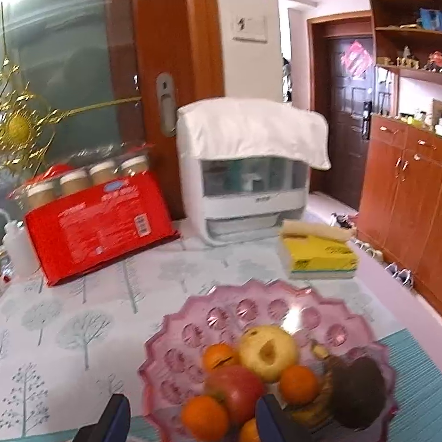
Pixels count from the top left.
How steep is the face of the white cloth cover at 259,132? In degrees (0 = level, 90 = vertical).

54 degrees.

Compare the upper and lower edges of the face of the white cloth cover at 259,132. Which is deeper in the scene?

The upper edge.

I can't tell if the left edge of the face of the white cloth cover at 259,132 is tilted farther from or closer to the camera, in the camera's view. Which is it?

Closer to the camera.

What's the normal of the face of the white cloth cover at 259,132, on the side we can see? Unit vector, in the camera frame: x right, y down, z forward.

x=0.27, y=-0.23, z=-0.94

